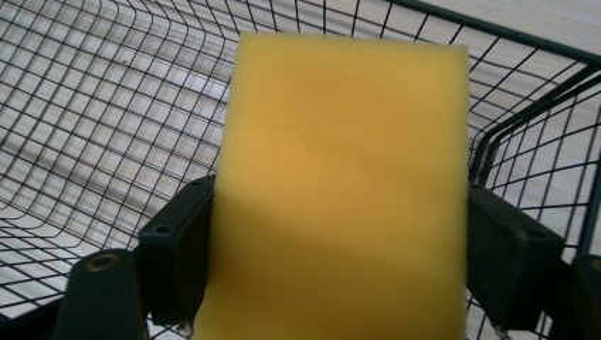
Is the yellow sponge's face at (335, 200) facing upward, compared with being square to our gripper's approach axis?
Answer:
yes
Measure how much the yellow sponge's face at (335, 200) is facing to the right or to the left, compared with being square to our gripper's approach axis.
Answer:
left by 3°
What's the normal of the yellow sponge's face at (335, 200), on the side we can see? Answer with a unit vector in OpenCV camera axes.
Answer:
[-0.04, -0.10, -0.99]
